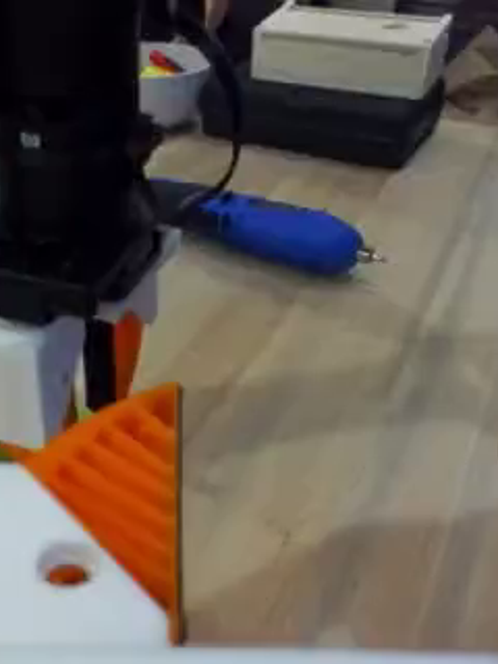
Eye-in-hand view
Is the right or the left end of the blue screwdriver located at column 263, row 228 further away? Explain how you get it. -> Ends: right column 383, row 259; left column 147, row 198
Axis, left to right (right, down, forward): x=0.84, y=0.30, z=-0.45
Result: left
